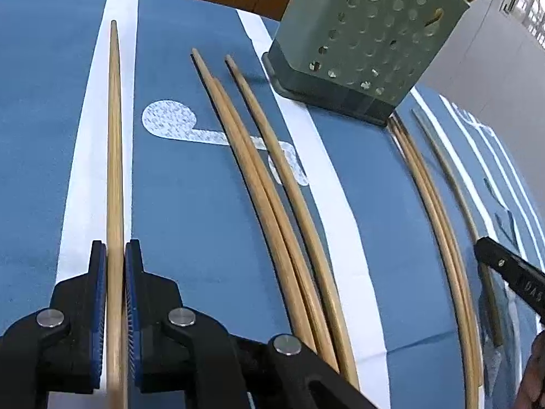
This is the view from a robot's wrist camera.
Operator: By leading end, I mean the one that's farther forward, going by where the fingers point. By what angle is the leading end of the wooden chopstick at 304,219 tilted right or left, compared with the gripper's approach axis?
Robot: Left by 5 deg
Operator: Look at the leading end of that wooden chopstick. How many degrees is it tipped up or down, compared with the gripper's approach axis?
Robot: Up by 36 deg
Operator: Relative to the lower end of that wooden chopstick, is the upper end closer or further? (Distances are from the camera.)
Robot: Further
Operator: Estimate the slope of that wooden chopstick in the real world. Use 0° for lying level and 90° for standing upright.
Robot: 0 deg
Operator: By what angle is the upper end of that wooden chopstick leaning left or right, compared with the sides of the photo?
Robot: Left by 20 deg
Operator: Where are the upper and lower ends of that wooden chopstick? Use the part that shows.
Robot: 227,56 and 351,391
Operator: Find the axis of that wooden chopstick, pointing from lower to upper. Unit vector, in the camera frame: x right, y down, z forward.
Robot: [-0.32, -0.84, 0.44]
